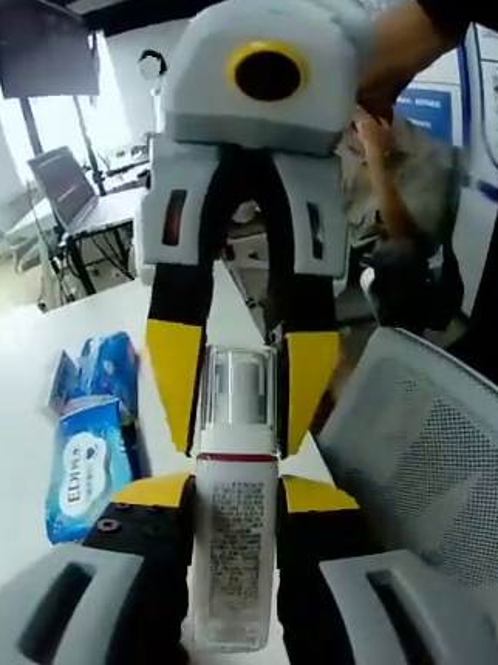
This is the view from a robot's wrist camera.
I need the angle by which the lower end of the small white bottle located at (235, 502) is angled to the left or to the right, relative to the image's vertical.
0°.

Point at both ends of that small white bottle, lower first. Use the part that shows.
(234, 651) and (235, 347)

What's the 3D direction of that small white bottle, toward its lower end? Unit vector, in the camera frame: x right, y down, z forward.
[0.02, 0.85, -0.53]

